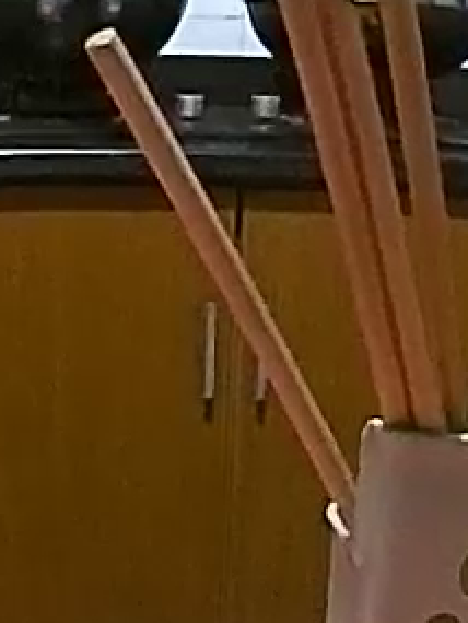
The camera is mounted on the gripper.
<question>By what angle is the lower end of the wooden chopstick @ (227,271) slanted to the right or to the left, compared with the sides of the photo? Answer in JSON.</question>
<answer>{"direction": "right", "degrees": 28}</answer>
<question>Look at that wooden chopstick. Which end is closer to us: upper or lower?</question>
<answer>upper</answer>
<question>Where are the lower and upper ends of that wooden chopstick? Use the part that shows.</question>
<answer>(355,512) and (95,33)</answer>
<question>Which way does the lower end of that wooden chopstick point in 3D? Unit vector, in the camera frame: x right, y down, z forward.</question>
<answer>x=0.41, y=0.75, z=0.52</answer>
